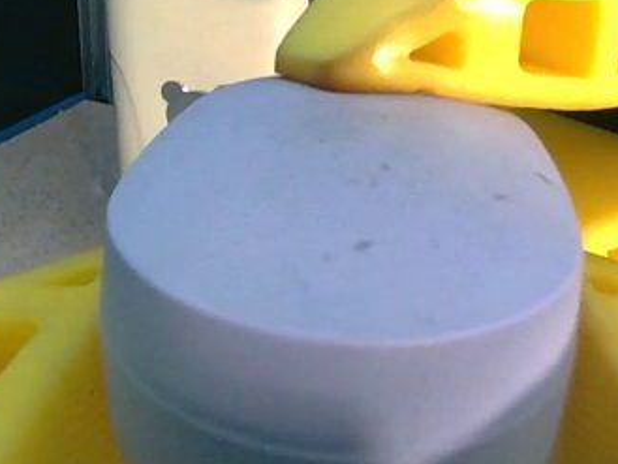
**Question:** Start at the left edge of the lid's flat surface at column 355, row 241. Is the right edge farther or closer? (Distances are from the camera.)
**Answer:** Farther

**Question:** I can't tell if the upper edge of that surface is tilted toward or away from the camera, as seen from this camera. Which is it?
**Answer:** Away

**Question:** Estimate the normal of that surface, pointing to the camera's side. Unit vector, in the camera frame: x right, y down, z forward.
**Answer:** [0.08, -0.81, -0.58]

